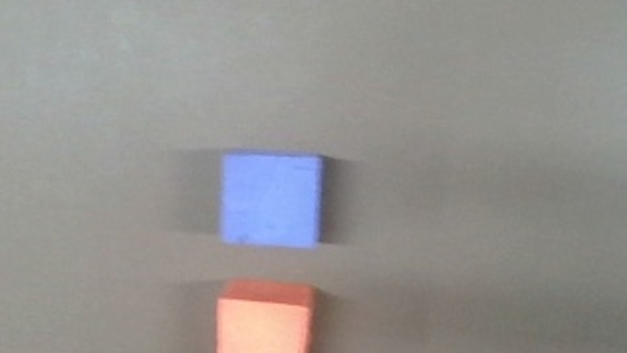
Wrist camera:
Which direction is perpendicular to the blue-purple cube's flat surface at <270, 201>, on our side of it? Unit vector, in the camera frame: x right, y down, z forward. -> x=-0.02, y=0.06, z=-1.00
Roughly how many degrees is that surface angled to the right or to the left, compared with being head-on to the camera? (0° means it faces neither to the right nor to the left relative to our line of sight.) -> Left by 4°
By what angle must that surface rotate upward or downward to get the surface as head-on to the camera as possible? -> Turn it up by 6°
